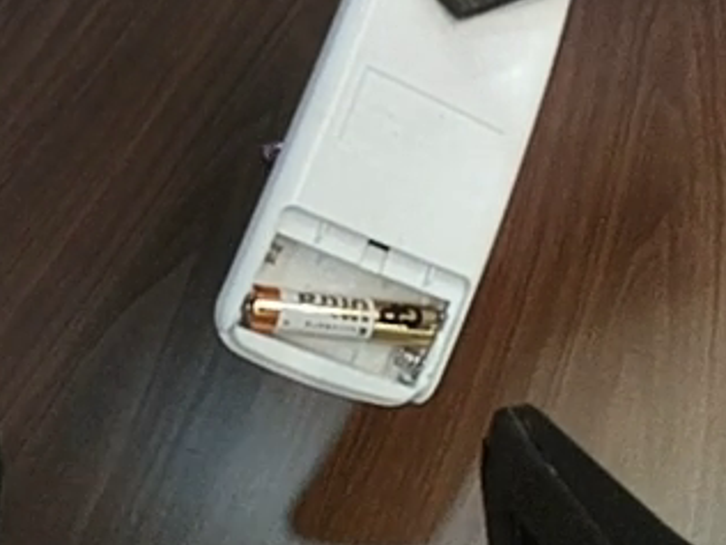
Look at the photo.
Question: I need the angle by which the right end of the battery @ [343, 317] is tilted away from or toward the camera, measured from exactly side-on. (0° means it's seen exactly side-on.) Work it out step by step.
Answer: Ends: right [443, 324]; left [244, 307]
Axis, left to right (right, down, forward): [0.93, 0.10, 0.36]
Result: Away by 21 degrees

